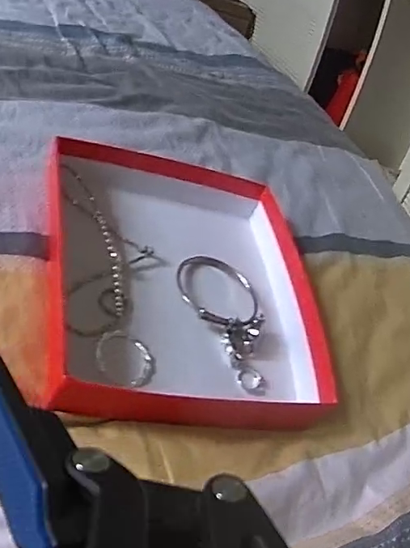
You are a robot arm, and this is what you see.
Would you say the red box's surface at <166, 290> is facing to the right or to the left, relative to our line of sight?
right
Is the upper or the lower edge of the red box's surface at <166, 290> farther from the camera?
upper
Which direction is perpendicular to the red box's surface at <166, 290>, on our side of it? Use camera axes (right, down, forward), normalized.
[0.47, -0.62, -0.63]
